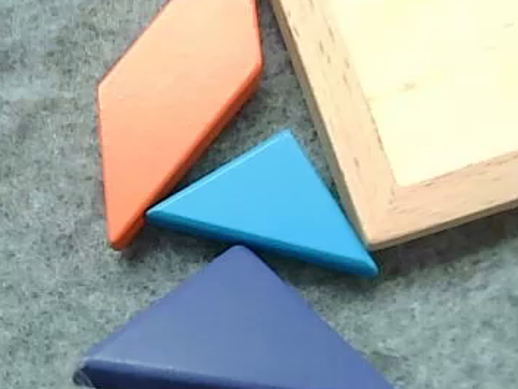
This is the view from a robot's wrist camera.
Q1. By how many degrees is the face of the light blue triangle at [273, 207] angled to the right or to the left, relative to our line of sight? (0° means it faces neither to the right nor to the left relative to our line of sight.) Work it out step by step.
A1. Normal (right, down, forward): x=0.08, y=-0.34, z=-0.94
Result: Right by 6°

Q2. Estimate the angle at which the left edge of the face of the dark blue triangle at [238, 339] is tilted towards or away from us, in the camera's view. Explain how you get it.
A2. Normal (right, down, forward): x=0.25, y=-0.63, z=-0.73
Result: Towards by 15°

